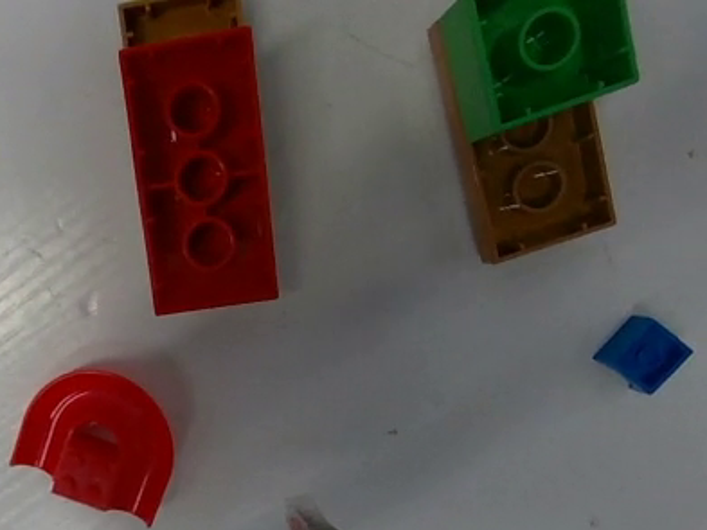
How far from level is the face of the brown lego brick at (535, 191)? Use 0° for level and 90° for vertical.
5 deg.
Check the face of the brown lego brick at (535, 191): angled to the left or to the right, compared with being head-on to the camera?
Right.
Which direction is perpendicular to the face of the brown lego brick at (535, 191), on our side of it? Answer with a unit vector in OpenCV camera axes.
x=0.21, y=0.11, z=-0.97
